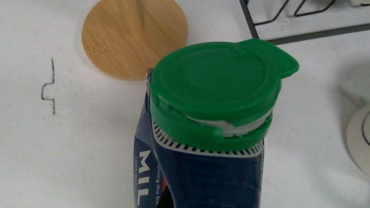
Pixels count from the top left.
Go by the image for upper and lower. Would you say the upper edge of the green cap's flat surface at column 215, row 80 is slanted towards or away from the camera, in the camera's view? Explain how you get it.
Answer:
Normal (right, down, forward): [-0.03, -0.62, -0.79]
Result: away
